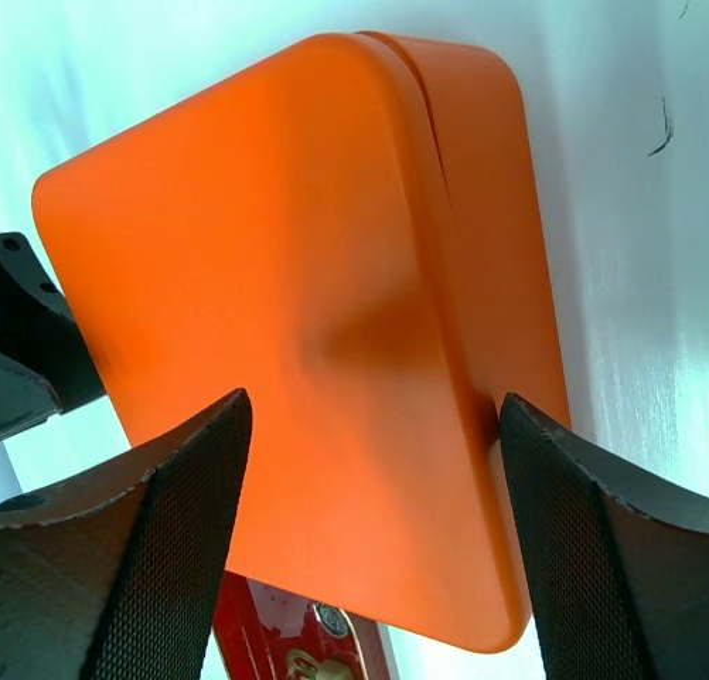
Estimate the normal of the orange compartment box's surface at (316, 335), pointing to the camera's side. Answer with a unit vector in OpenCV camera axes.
x=-0.58, y=0.35, z=-0.73
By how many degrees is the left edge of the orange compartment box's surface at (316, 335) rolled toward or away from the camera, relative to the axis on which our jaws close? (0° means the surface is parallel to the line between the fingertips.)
away by 33°
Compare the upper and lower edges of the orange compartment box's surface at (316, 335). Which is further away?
lower
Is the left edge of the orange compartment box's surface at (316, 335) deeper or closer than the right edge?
deeper
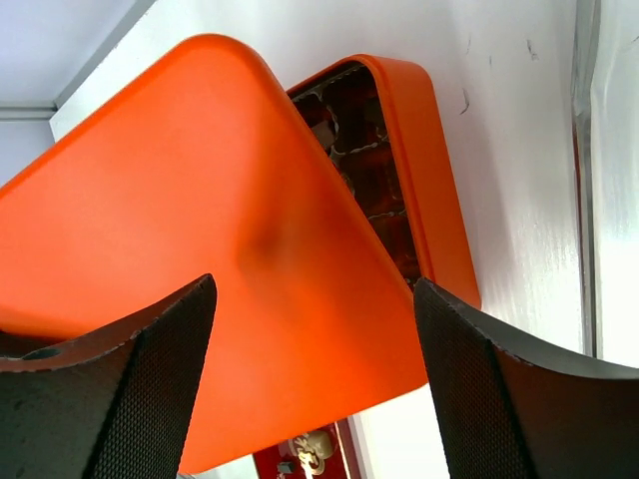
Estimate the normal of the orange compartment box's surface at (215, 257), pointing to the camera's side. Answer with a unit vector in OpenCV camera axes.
x=-0.12, y=0.43, z=-0.90
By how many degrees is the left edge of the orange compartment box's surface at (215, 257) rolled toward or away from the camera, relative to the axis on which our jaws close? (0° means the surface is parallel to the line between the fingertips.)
away by 6°
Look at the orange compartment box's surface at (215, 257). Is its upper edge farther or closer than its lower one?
closer
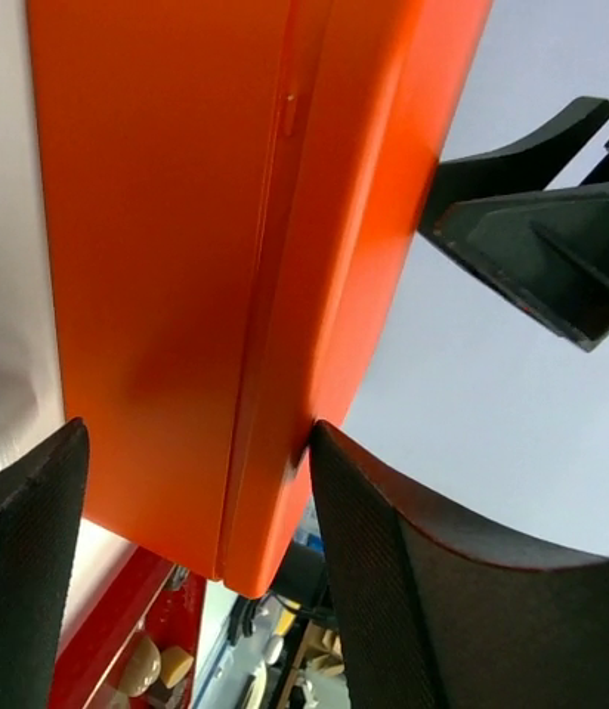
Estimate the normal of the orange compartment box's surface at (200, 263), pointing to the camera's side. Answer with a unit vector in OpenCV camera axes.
x=-0.30, y=0.51, z=-0.81
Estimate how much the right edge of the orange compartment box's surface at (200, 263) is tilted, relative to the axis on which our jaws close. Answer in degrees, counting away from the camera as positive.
-26
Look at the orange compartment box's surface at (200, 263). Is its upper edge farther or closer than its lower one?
closer
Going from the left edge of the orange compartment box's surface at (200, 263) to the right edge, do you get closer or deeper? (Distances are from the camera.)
closer
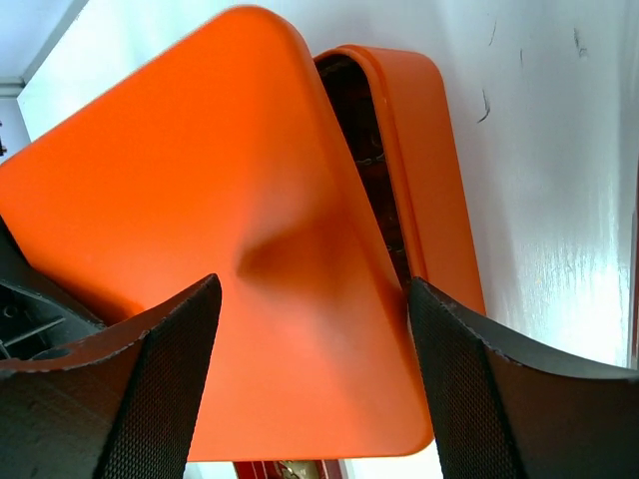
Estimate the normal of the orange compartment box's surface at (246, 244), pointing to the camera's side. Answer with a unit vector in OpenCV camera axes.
x=-0.36, y=0.33, z=-0.87
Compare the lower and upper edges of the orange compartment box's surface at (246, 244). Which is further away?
lower
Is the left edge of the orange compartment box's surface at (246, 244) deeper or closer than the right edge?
deeper
